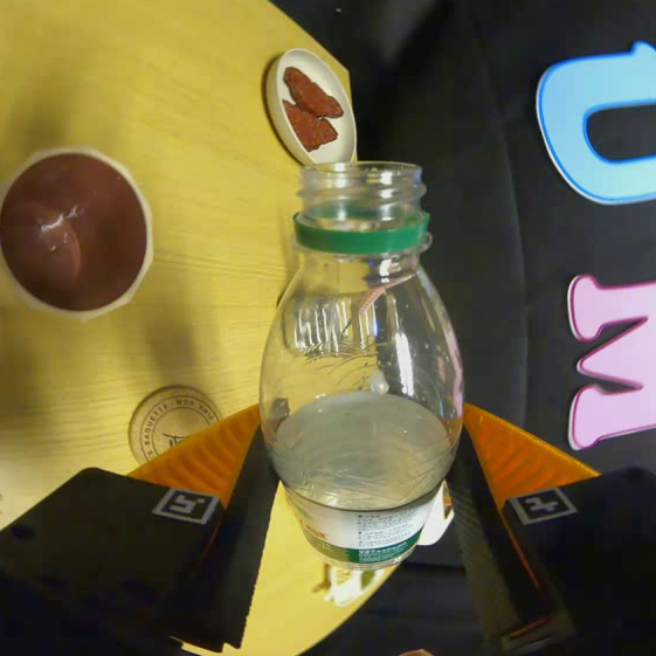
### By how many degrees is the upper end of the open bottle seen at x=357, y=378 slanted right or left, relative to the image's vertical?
right by 2°

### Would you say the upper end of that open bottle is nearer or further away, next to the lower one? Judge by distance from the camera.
nearer

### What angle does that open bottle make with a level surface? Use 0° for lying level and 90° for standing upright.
12°

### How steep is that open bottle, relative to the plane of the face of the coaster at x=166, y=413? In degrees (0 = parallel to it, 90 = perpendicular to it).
11°

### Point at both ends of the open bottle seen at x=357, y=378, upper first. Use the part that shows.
x=366, y=162 and x=351, y=585

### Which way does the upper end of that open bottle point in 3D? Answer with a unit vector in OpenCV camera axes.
[0.02, -0.96, -0.27]

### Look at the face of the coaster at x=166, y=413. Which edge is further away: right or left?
right

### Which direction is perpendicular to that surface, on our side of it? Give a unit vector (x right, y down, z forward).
[0.84, -0.02, -0.54]

